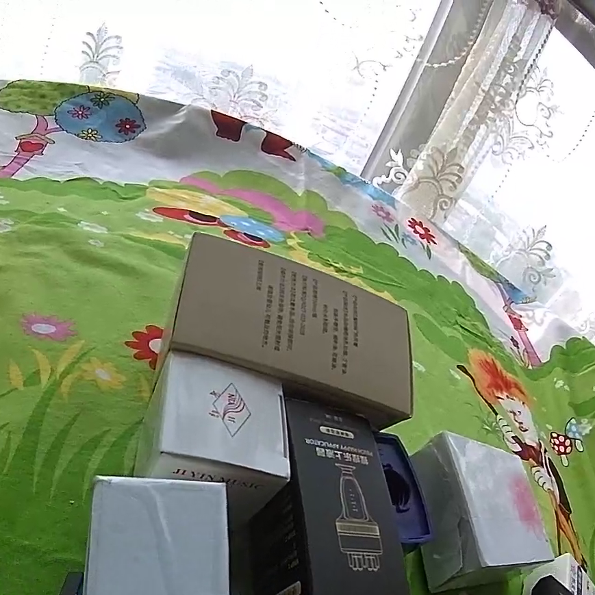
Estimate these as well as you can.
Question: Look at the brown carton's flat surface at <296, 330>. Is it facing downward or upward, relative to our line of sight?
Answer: Up

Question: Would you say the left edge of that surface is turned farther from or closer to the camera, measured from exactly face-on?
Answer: Closer

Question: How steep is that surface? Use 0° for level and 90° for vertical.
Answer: 25 degrees

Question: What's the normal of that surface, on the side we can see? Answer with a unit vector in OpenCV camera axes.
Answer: [0.43, -0.49, -0.76]

